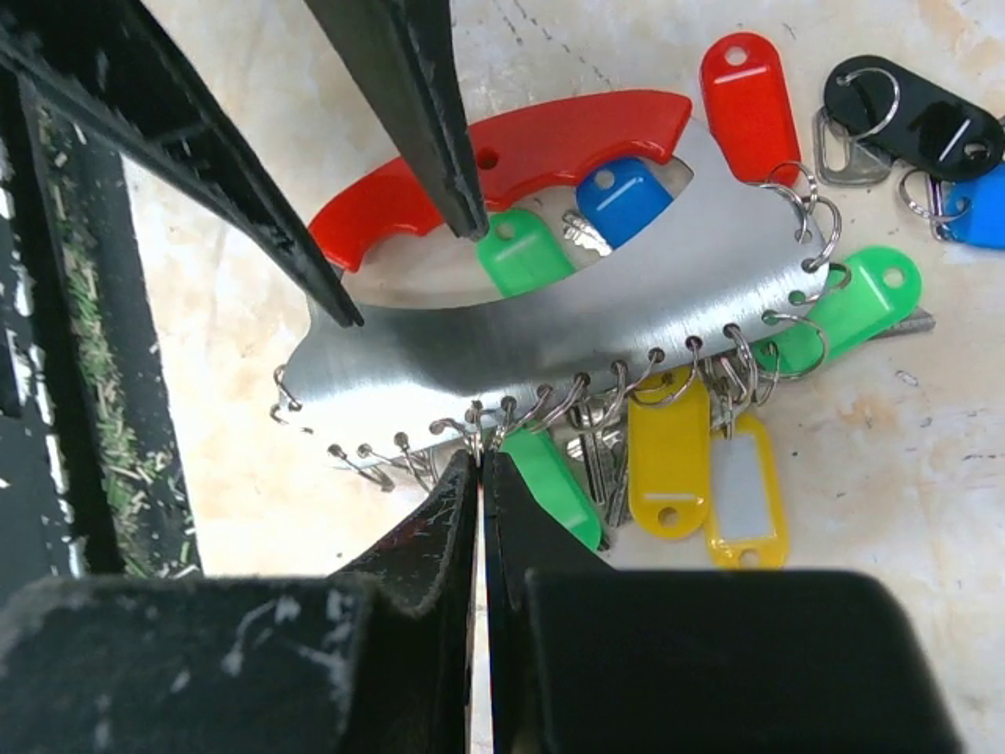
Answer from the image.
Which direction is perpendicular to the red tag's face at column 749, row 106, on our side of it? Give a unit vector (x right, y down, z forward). x=-0.21, y=-0.08, z=-0.97
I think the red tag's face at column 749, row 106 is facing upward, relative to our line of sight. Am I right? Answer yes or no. yes
